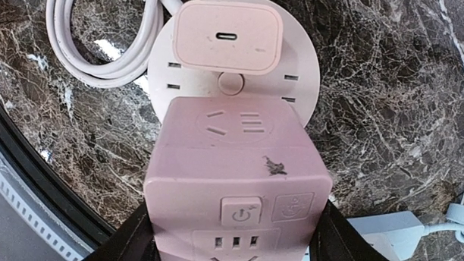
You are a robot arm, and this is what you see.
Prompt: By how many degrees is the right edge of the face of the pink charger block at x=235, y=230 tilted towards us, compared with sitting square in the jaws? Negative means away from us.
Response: -4

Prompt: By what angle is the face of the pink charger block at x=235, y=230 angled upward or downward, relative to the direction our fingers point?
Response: 8 degrees up

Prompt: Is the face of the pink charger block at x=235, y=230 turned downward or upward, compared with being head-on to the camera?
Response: Down

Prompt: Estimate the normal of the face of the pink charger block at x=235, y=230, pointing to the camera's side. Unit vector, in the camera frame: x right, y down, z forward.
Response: (0.06, 0.47, -0.88)

